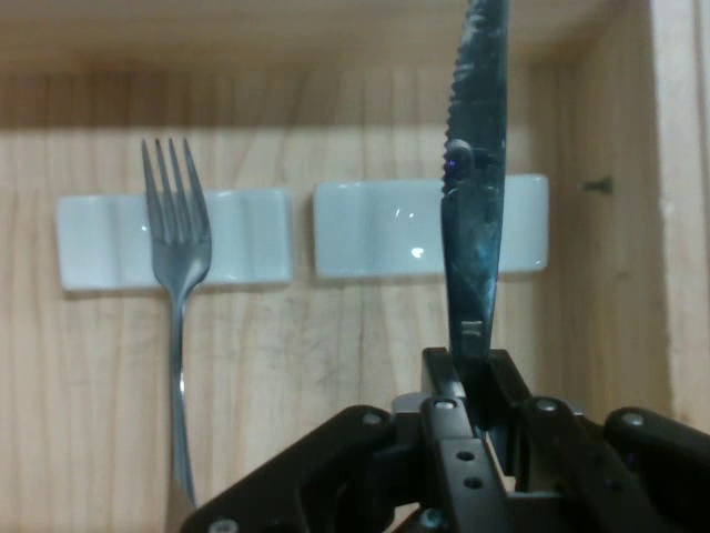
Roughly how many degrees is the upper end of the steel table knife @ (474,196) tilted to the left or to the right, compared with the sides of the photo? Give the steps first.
Ends: upper (485,0); lower (465,378)
Result: 3° right
